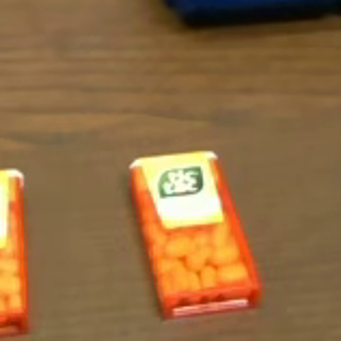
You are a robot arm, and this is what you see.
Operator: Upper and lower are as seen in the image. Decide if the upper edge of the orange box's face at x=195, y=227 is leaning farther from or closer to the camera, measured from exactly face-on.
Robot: Farther.
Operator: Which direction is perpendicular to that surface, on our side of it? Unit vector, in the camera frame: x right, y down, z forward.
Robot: [0.08, -0.59, -0.80]
